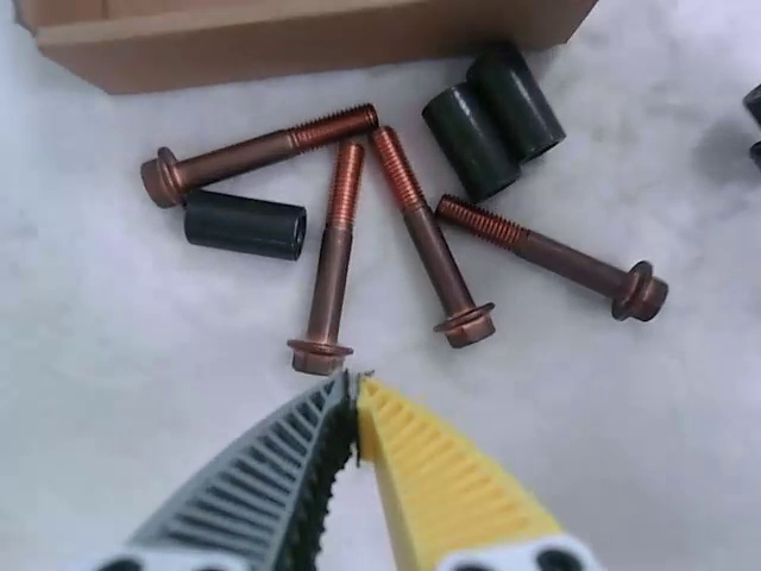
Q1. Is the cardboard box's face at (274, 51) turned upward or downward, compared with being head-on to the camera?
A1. down

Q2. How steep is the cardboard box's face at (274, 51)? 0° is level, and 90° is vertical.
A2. 85 deg

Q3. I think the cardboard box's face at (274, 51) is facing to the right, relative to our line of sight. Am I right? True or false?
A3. true

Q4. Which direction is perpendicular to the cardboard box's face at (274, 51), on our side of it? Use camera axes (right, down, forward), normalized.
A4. [0.13, 0.99, 0.05]

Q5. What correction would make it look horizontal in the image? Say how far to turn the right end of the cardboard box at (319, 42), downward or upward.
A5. turn it 4 deg down

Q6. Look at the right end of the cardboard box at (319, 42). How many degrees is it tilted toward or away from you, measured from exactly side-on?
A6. 7 deg away

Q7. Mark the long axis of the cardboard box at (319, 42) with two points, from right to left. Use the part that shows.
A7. (592, 25) and (28, 61)

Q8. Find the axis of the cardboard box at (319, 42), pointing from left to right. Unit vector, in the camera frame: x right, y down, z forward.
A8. [0.98, -0.14, 0.16]

